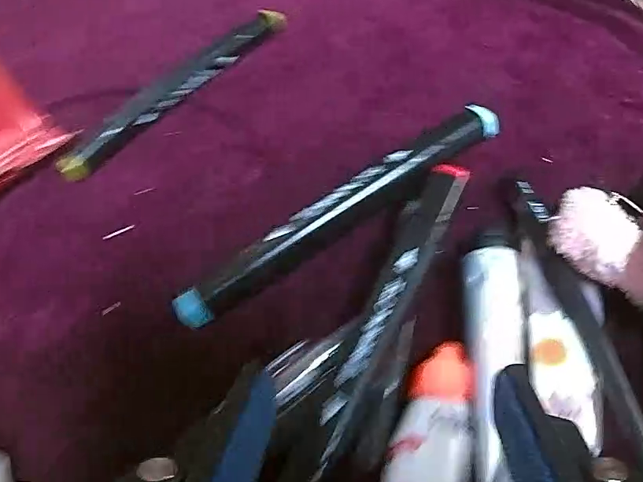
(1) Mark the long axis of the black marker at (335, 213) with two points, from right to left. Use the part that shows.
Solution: (492, 110) and (181, 321)
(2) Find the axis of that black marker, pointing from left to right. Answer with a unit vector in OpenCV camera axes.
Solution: (0.81, -0.56, 0.18)
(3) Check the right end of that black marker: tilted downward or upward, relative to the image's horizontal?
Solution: Upward
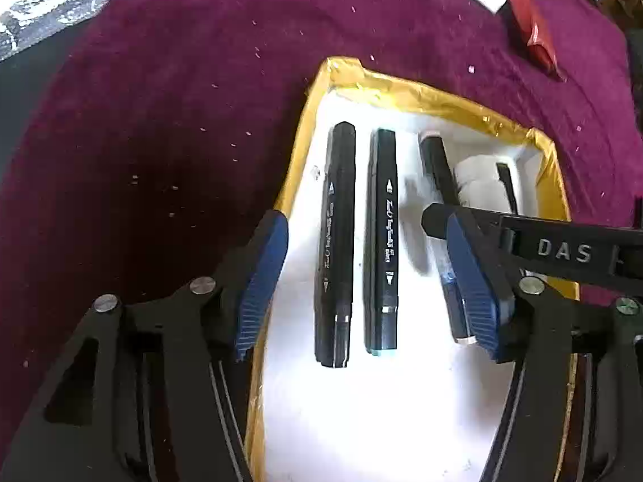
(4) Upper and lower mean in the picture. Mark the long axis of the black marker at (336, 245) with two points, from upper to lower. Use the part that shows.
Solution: (344, 122) and (331, 367)
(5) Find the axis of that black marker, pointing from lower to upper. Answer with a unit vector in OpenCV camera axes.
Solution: (0.07, -0.98, 0.20)
